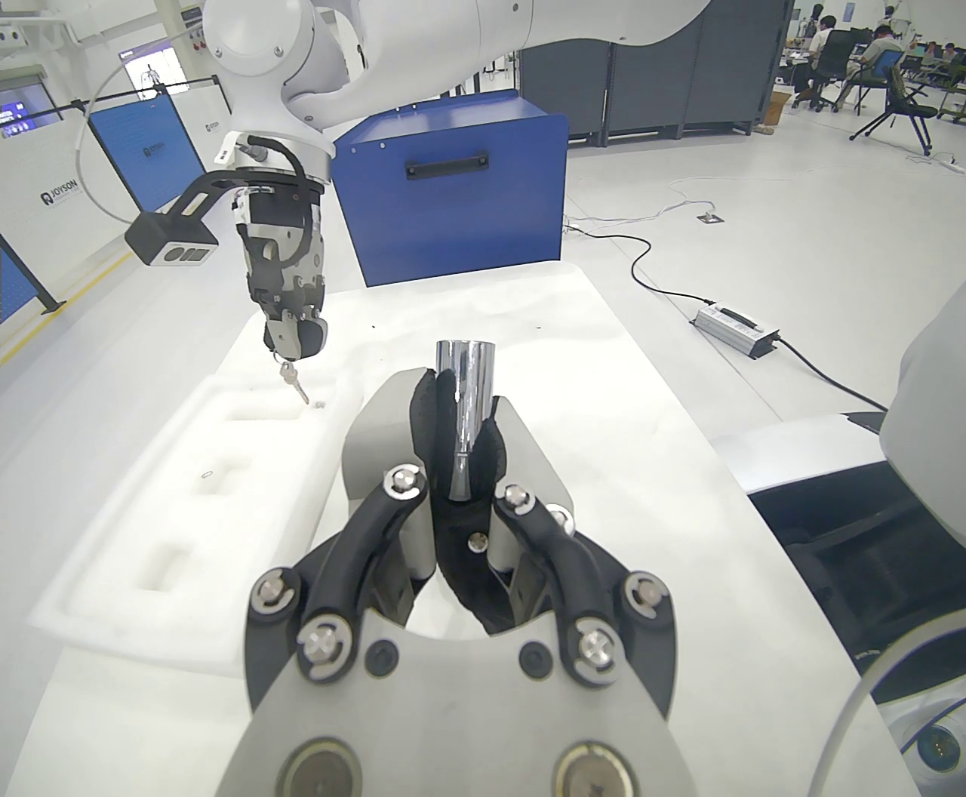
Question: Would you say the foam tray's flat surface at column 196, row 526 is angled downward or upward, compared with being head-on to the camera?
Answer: up

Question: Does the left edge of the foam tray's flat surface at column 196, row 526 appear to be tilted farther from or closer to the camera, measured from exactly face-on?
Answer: farther

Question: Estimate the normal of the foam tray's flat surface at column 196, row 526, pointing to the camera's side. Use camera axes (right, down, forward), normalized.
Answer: (-0.07, -0.74, -0.67)

